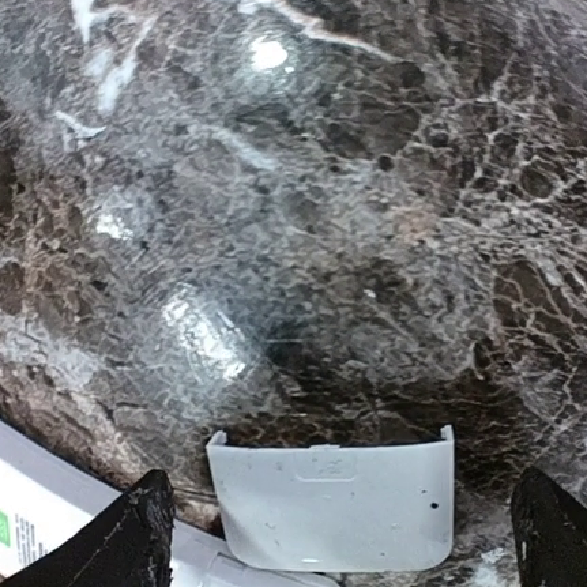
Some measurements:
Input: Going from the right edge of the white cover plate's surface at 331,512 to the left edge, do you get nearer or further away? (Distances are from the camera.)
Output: Further away
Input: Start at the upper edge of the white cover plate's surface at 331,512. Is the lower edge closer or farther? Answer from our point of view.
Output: Farther
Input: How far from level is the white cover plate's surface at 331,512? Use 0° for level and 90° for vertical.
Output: 1°
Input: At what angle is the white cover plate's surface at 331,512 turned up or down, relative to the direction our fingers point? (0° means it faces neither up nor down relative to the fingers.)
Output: Up by 23°
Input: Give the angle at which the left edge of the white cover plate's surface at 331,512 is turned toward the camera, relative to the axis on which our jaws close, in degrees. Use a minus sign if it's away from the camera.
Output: -6
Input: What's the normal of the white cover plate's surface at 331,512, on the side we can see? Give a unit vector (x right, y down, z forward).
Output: (-0.20, 0.11, -0.97)
